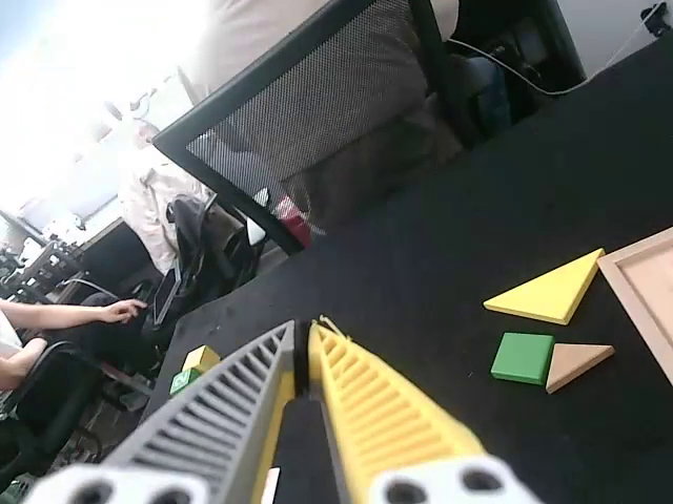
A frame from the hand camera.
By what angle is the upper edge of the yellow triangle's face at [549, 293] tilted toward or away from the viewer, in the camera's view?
43° away.
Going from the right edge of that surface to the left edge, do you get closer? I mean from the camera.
No.
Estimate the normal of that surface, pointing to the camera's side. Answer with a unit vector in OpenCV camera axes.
(-0.59, -0.68, -0.43)
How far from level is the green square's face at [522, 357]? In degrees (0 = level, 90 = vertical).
3°.
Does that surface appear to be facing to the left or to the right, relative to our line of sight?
Left.
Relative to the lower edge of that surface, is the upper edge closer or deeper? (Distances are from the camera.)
Deeper.
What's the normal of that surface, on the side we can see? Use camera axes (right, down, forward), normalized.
(-0.61, -0.67, -0.43)
